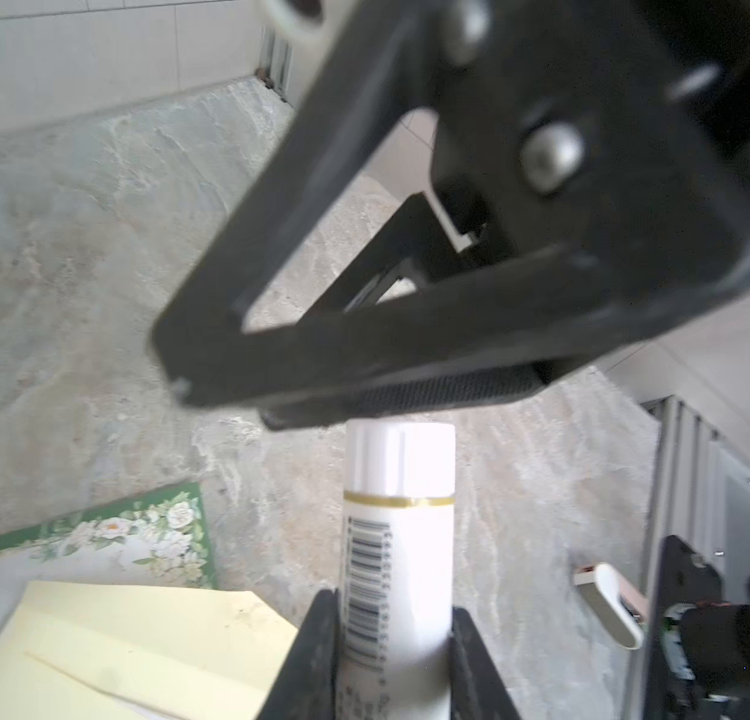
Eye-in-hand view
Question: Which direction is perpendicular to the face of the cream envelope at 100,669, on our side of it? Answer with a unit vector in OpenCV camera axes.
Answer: [0.37, -0.47, -0.80]

